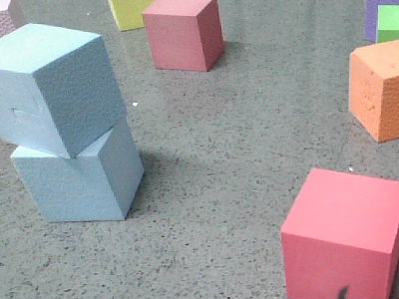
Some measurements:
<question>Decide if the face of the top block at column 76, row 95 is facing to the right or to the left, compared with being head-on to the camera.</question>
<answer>right</answer>
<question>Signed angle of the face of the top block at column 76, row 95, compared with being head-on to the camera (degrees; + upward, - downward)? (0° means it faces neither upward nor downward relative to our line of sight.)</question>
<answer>-11</answer>
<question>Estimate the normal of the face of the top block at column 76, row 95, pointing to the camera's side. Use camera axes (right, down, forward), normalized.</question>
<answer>[0.82, 0.20, -0.54]</answer>
